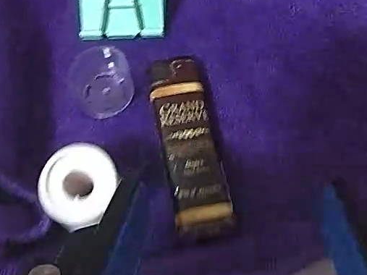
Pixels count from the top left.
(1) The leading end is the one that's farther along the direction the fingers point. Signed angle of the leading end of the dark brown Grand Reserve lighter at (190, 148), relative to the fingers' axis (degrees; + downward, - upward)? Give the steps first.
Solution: Ends: upper (171, 58); lower (211, 236)
Axis, lower to upper (right, down, forward): x=-0.19, y=-0.89, z=0.41
Fingers: x=0.10, y=-0.39, z=0.91
Result: -43
